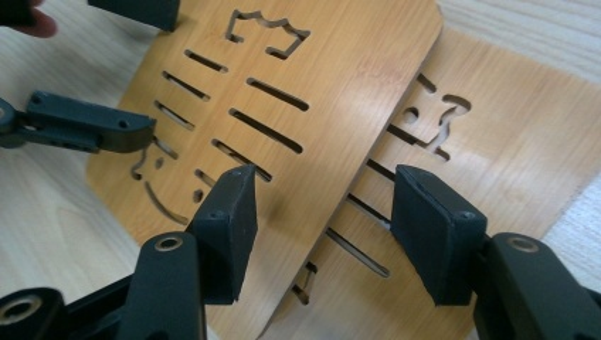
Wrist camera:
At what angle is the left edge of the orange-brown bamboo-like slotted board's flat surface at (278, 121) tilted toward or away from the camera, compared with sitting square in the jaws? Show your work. Normal (right, down, forward): (-0.38, -0.16, -0.91)
Line between the fingertips: (1.00, 0.01, 0.01)
Result: 23° away
